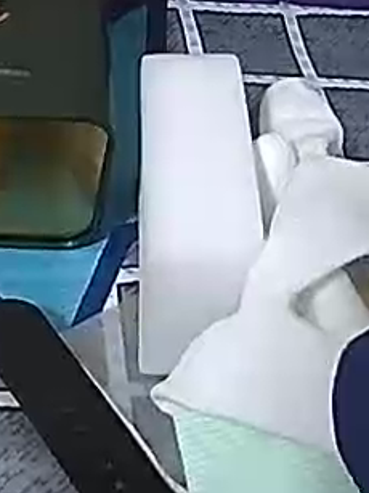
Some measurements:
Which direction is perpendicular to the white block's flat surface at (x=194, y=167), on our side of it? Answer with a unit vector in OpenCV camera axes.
x=0.11, y=-0.62, z=-0.78

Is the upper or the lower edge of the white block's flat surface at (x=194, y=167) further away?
Upper.

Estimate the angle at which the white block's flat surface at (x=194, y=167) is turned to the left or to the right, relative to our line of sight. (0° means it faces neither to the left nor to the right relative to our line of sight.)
Right by 8°.

